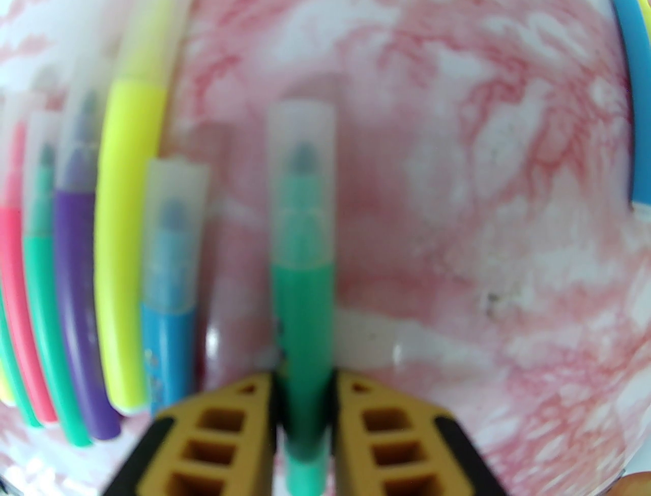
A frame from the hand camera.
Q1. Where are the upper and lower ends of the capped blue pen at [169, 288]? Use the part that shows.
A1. [181, 157] and [171, 416]

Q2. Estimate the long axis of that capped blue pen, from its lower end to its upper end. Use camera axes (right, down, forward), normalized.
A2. x=0.14, y=-0.98, z=-0.14

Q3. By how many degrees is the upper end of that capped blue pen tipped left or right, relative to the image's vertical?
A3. 2 deg right

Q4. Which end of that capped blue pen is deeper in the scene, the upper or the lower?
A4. Lower

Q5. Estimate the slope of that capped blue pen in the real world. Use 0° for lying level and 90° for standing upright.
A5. 6 deg

